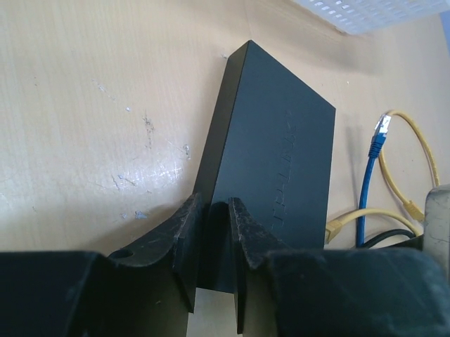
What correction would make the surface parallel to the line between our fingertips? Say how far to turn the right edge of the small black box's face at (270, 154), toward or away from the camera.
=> Turn it 35° toward the camera.
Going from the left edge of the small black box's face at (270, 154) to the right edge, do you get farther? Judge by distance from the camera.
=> Yes.
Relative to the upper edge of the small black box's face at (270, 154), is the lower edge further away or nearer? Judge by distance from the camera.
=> Nearer.
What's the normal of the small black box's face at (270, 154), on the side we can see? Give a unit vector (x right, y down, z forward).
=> (0.57, -0.15, -0.81)
